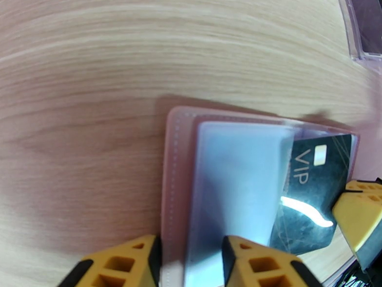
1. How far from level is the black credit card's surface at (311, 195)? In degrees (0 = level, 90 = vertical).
14°
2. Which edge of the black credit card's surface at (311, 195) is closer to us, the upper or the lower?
Upper
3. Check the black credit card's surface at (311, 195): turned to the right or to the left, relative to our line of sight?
Right
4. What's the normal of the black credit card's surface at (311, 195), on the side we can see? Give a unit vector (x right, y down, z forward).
(0.07, 0.15, -0.99)
